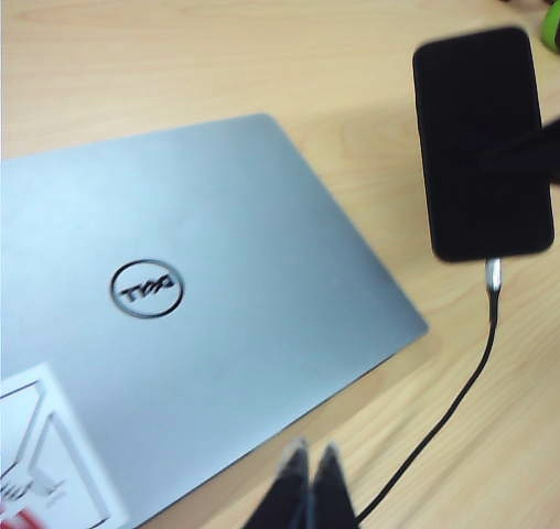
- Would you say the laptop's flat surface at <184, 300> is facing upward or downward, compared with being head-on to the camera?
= up
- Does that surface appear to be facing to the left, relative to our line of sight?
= no
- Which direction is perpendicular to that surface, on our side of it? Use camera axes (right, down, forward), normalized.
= [0.28, -0.52, -0.81]
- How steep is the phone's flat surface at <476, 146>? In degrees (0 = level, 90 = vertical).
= 49°
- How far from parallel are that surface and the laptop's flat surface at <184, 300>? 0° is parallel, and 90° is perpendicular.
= 47°
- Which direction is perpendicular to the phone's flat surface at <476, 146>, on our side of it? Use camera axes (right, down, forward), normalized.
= [-0.36, -0.05, -0.93]
